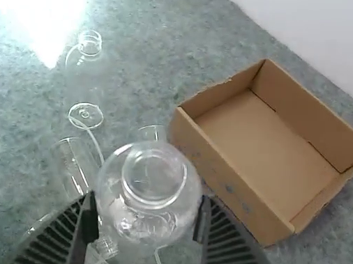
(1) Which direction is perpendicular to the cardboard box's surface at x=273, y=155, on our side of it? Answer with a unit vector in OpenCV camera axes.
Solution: [0.25, -0.56, -0.79]
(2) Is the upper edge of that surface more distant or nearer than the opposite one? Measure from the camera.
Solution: More distant.
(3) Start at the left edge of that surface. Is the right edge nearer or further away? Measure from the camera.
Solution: Further away.
